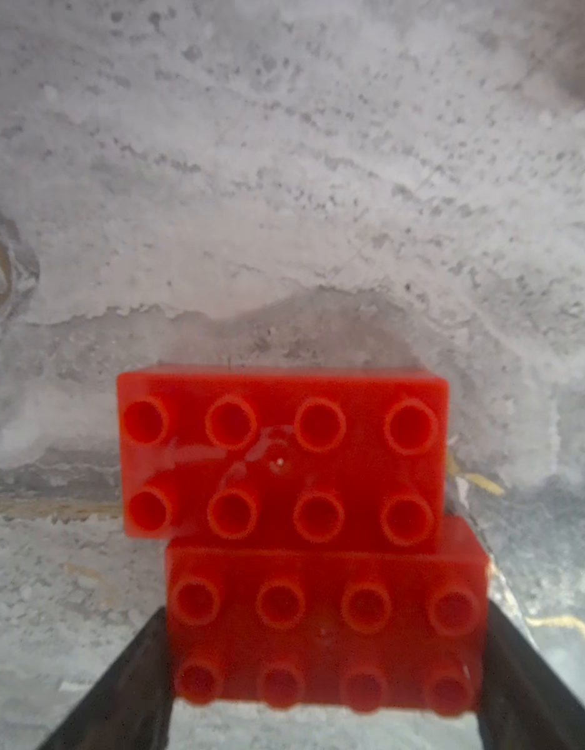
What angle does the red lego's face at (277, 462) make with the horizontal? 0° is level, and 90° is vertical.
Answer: 1°
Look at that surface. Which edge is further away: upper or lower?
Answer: lower
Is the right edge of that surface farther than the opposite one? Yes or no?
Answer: no
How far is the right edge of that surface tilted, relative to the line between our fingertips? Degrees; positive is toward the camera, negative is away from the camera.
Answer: 5
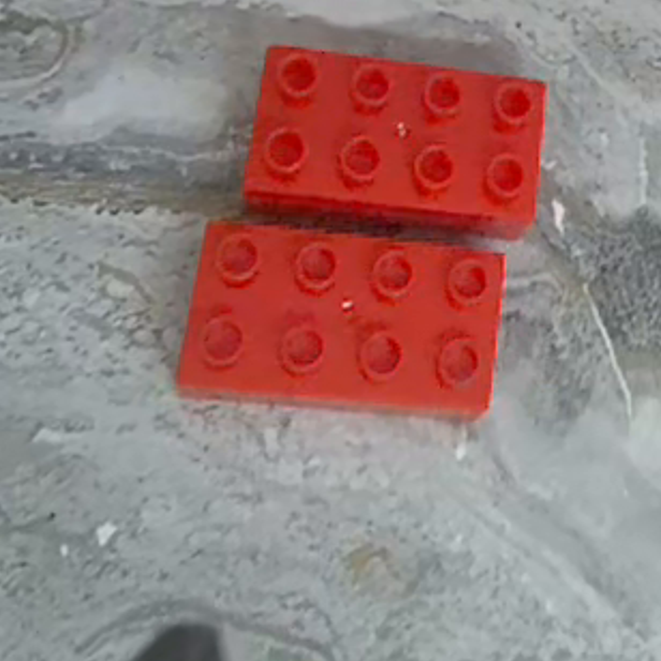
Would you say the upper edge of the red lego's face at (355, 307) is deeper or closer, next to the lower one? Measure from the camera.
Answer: deeper
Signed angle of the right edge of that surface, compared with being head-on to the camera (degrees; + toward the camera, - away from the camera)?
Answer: -4
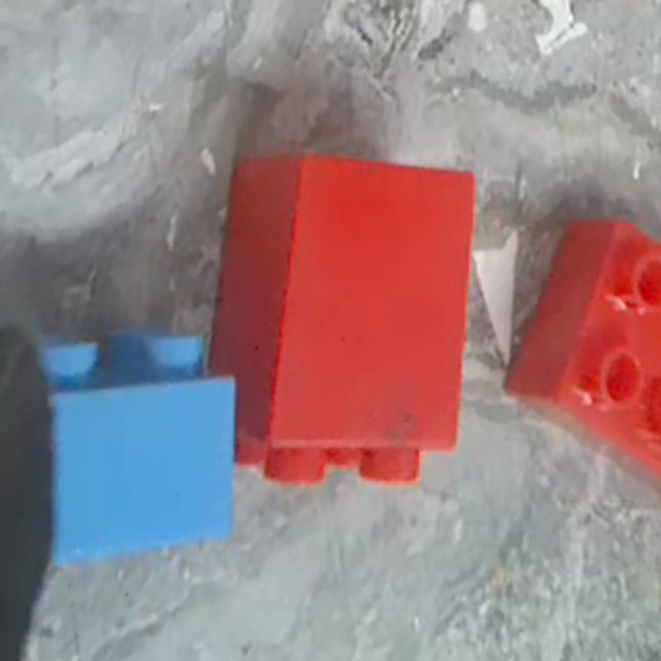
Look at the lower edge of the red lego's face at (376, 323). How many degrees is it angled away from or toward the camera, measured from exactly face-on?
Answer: 5° away
